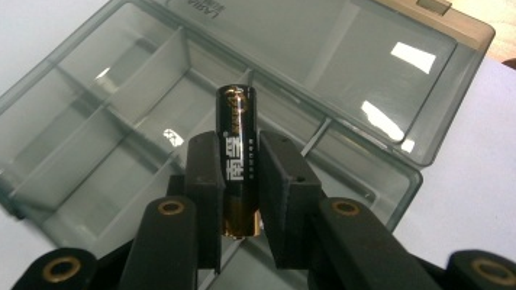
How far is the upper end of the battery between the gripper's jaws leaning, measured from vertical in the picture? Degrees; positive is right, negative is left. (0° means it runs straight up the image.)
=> -1
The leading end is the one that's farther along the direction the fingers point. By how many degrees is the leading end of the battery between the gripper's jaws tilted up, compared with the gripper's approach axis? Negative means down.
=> 65
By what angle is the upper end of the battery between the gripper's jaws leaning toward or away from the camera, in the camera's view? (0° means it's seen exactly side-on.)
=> away by 4 deg
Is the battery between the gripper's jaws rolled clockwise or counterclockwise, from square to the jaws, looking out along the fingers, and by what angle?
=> counterclockwise by 1 deg
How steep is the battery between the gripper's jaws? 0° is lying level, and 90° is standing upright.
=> 14 deg
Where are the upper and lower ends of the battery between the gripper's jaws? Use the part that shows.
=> <238, 84> and <241, 238>
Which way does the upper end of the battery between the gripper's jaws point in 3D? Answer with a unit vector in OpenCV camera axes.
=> x=-0.02, y=-0.99, z=0.12
